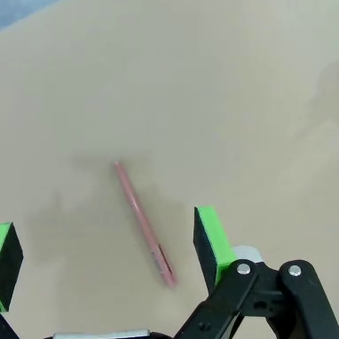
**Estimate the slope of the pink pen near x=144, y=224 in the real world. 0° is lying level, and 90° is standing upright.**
0 deg.

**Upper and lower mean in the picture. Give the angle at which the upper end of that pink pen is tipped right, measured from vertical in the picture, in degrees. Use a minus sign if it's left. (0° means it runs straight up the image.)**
-25

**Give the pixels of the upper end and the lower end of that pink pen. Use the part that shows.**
x=116, y=162 and x=173, y=286

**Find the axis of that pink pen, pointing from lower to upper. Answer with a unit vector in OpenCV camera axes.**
[-0.43, -0.90, 0.03]

